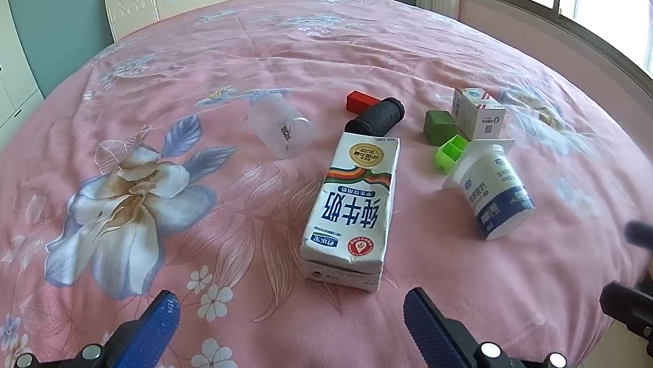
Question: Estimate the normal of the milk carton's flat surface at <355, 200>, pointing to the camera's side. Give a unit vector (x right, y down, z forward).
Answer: [-0.07, -0.73, -0.68]

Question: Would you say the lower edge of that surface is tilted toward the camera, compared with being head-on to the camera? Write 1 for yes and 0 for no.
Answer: 1

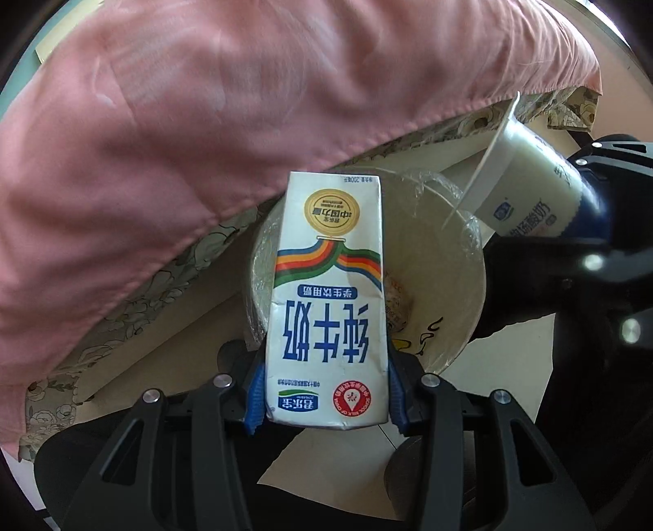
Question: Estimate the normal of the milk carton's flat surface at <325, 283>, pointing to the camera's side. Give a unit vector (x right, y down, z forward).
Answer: [0.01, -0.36, -0.93]

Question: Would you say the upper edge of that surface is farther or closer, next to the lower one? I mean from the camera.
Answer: farther

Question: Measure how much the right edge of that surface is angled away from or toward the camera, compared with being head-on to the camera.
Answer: away by 1°

